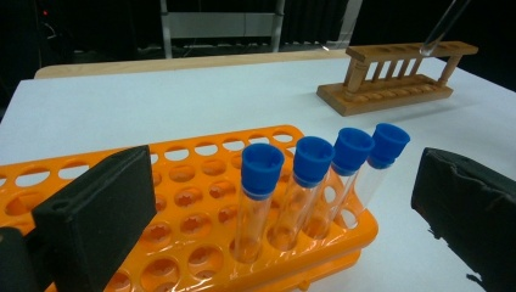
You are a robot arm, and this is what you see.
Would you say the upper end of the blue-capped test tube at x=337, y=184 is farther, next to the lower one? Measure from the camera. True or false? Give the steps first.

Ends: upper x=361, y=130; lower x=312, y=237
Axis, lower to upper (right, down, forward): [0.11, -0.75, -0.66]
Result: False

